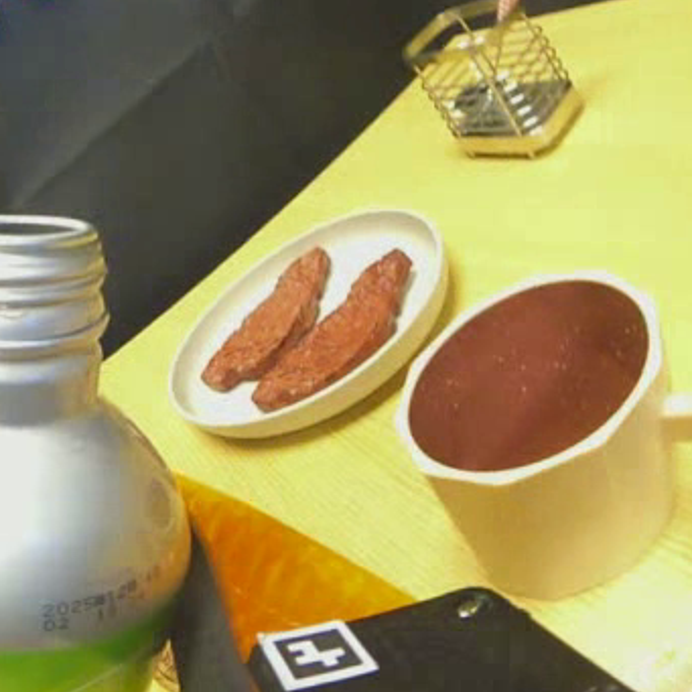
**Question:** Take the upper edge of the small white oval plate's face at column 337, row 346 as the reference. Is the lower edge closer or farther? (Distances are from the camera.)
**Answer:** Closer

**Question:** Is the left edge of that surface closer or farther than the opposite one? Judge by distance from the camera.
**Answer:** Farther

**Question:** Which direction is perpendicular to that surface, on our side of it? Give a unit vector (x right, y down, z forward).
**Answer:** x=-0.50, y=-0.63, z=-0.60

